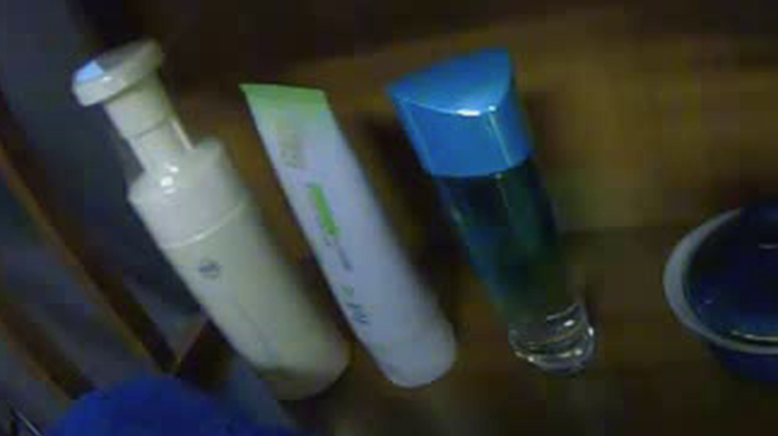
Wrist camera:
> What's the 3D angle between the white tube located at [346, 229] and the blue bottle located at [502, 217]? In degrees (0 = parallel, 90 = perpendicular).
8 degrees
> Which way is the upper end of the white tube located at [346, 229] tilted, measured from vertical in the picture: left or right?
Left
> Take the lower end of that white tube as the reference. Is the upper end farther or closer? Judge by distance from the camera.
Closer
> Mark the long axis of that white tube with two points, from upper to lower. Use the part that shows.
[273, 72] and [431, 382]
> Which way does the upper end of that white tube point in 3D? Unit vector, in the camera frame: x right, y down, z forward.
x=-0.36, y=-0.83, z=-0.43
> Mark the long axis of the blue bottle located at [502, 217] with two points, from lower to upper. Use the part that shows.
[567, 372] and [444, 60]
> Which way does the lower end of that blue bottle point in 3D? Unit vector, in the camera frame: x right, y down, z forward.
x=0.36, y=0.76, z=0.55
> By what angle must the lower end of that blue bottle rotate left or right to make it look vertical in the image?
Turn it left by 22 degrees
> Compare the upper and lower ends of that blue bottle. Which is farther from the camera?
Lower
